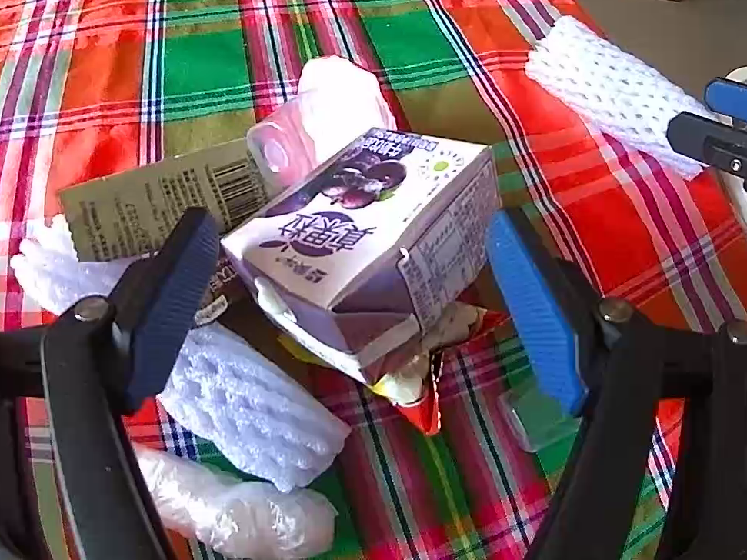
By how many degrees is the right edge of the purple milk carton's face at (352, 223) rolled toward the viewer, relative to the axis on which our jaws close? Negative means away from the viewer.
16
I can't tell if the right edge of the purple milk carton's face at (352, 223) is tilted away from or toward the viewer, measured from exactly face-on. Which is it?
toward
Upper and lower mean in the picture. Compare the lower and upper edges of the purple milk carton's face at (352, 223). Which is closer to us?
the lower edge
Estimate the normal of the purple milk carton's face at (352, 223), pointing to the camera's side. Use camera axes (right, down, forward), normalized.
[-0.23, -0.65, -0.72]
